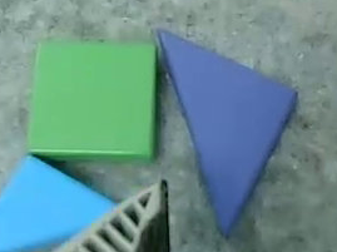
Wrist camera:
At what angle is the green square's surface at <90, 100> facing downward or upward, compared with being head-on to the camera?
24° upward.
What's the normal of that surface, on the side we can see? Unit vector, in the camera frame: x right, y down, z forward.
x=-0.02, y=-0.36, z=-0.93
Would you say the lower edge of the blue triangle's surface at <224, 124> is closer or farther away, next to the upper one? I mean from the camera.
Closer.
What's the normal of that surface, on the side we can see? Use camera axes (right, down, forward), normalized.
x=-0.06, y=-0.35, z=-0.94
